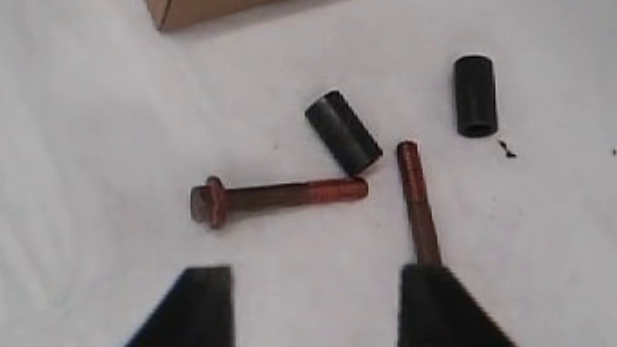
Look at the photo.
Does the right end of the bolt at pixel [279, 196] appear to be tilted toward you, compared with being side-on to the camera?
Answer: no
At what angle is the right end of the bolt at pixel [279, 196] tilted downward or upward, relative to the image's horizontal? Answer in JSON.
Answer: {"direction": "up", "degrees": 6}
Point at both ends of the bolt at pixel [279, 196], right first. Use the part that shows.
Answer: [367, 187] and [190, 205]
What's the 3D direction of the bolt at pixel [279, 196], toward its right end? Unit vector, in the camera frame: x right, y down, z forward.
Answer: (0.90, -0.08, 0.44)
